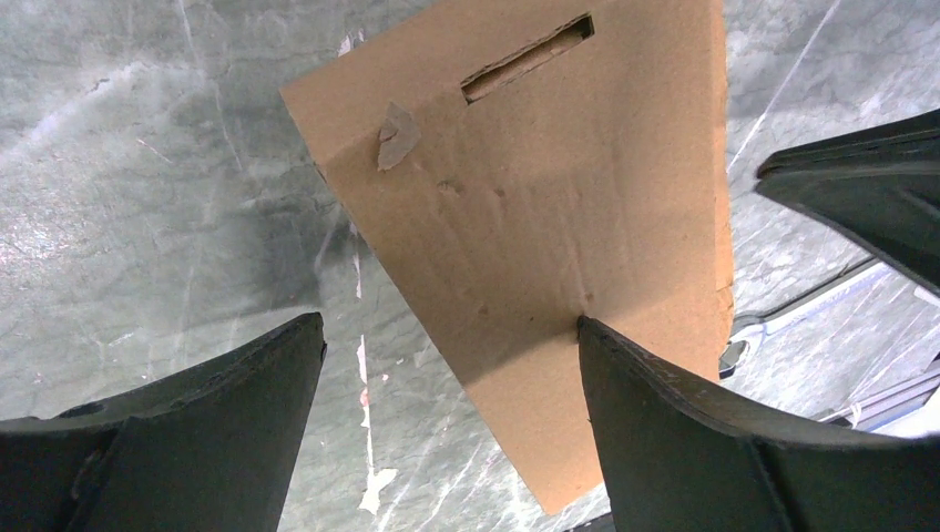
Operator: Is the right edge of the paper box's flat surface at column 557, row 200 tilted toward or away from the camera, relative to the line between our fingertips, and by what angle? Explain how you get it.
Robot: Normal (right, down, forward): x=0.41, y=0.51, z=-0.75
Line between the fingertips: x=1.00, y=0.01, z=0.00
Result: Away from the camera by 25°.
